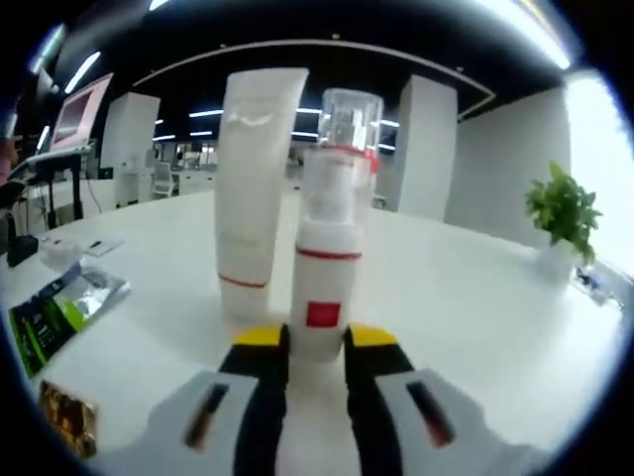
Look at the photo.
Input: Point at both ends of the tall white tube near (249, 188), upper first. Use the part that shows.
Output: (269, 63) and (247, 316)
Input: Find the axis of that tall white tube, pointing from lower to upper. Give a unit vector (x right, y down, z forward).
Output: (0.11, -0.96, -0.24)
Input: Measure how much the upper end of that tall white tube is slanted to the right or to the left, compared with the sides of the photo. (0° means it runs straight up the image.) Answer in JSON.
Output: {"direction": "right", "degrees": 5}
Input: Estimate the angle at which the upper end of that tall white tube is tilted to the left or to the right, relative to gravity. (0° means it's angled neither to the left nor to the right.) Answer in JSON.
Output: {"direction": "left", "degrees": 1}
